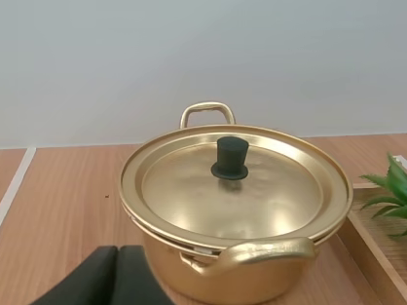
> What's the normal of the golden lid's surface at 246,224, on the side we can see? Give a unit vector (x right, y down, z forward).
[0.01, -0.88, -0.48]
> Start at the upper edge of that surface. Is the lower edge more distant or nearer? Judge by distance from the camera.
nearer
